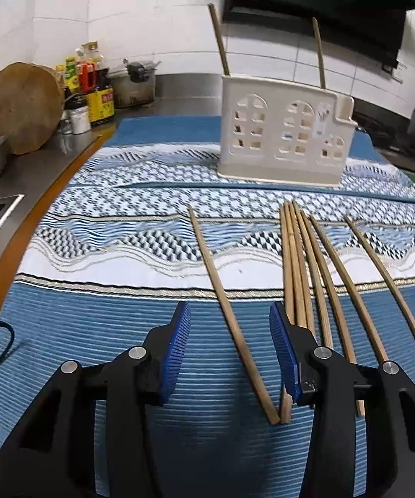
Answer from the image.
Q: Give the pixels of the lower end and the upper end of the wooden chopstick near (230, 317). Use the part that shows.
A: (275, 424) and (188, 206)
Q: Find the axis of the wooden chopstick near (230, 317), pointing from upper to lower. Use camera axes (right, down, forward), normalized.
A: x=0.27, y=0.71, z=-0.65
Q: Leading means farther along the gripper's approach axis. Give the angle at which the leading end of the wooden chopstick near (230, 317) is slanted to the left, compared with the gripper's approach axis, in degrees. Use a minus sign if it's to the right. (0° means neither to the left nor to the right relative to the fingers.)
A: 22
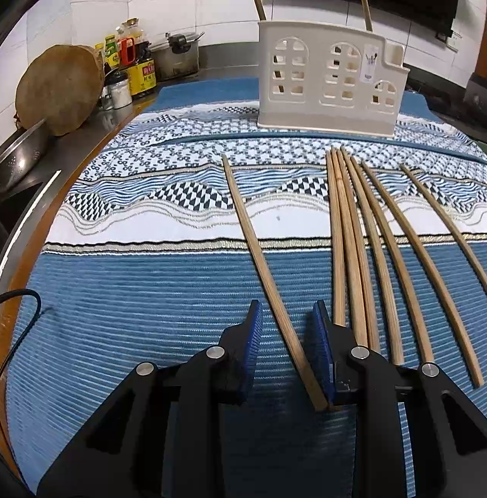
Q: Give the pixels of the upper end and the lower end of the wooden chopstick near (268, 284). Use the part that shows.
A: (222, 155) and (322, 410)
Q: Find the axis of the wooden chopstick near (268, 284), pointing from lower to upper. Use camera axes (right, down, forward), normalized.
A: x=-0.26, y=-0.76, z=0.60
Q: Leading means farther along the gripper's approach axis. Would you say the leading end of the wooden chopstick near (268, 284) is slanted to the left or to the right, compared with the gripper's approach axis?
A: Left.
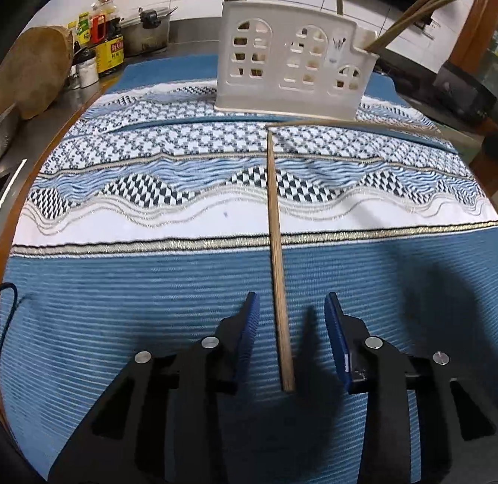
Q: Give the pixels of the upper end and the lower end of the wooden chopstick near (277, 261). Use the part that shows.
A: (269, 130) and (288, 392)
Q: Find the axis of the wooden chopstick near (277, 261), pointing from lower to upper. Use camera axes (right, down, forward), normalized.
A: x=0.00, y=-0.86, z=0.51
